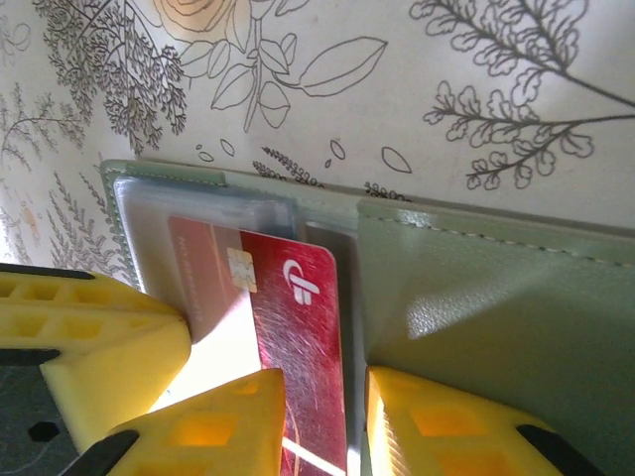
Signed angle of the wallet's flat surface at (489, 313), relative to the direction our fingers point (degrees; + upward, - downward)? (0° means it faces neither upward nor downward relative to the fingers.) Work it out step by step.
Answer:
Normal (right, down, forward): x=-0.57, y=0.33, z=-0.75
Fingers: x=0.00, y=-0.42, z=0.91
Result: 2
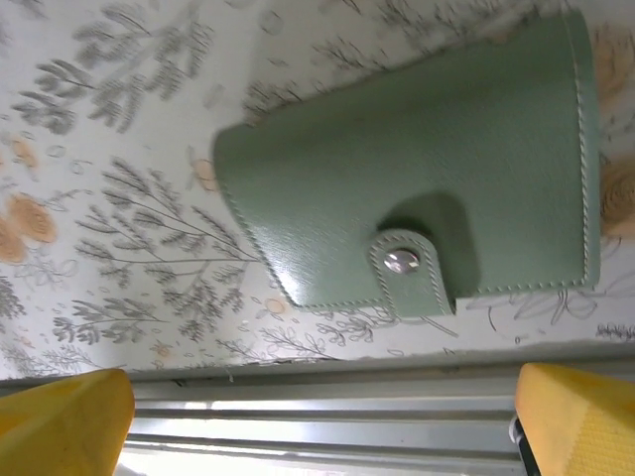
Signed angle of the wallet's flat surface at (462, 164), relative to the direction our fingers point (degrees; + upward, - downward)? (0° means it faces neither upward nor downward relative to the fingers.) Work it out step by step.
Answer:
Normal (right, down, forward): x=-0.26, y=0.52, z=-0.81
Fingers: x=0.00, y=-0.42, z=0.91
Result: -7
